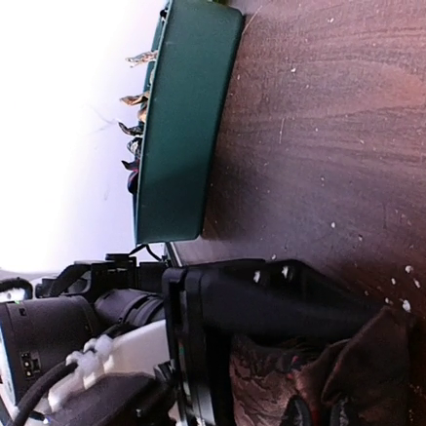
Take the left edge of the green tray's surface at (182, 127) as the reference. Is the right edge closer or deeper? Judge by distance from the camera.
Deeper
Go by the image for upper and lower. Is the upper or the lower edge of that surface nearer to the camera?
The upper edge
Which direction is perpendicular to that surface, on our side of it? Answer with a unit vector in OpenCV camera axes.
x=0.34, y=0.41, z=-0.85
